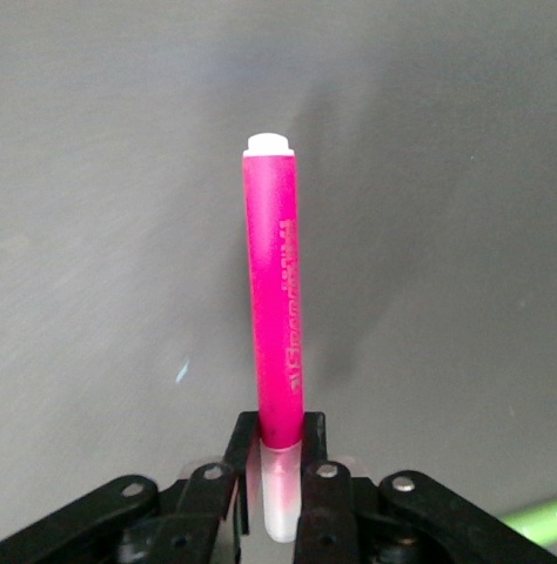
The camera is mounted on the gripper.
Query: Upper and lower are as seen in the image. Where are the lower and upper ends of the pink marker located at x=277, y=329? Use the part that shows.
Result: x=286, y=541 and x=269, y=133
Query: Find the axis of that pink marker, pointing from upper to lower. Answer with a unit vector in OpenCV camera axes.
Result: x=0.04, y=0.97, z=0.23
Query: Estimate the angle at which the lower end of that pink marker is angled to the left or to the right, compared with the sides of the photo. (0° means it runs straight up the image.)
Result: 2° to the right.
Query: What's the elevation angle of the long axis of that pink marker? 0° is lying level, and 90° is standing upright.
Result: 2°.
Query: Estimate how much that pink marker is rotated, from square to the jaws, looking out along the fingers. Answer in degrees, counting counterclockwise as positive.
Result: 0
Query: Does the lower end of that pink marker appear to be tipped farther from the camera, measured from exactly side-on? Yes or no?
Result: Yes.
